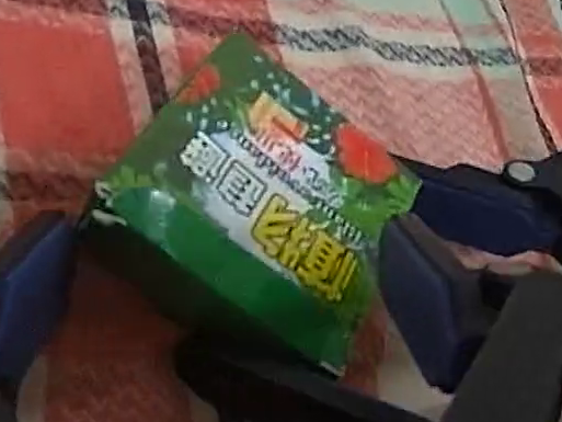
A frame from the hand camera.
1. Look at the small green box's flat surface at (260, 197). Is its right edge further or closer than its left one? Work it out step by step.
Normal (right, down, forward): x=0.47, y=-0.40, z=-0.79
Result: Further
